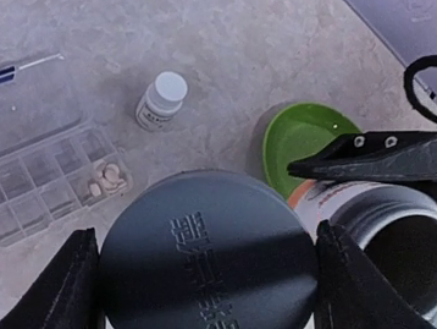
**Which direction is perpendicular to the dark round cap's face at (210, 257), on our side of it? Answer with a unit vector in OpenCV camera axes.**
[0.01, -0.12, -0.99]

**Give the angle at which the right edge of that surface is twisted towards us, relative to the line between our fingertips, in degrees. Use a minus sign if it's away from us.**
1

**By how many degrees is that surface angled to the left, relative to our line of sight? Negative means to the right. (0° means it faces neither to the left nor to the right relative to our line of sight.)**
0

